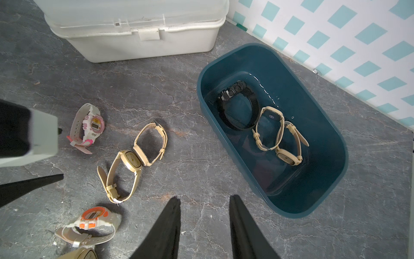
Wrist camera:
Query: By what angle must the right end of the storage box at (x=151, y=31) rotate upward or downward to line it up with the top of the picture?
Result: Turn it down by 3°.
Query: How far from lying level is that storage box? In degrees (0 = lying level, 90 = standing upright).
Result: 1°.
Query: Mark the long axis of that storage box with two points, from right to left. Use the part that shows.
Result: (x=227, y=27) and (x=51, y=37)
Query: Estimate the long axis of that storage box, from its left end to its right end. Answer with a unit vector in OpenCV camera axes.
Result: x=0.96, y=-0.18, z=0.22
